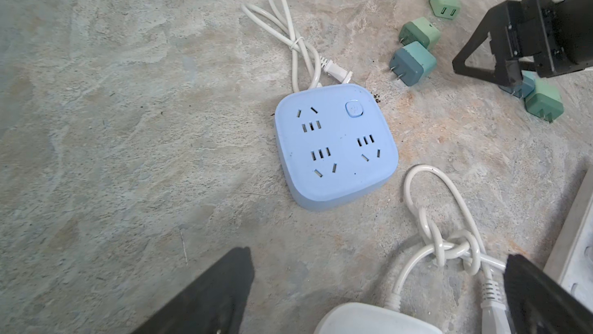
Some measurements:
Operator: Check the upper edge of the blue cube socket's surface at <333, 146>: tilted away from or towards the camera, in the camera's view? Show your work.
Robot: Normal (right, down, forward): (0.06, -0.36, -0.93)
Result: away from the camera
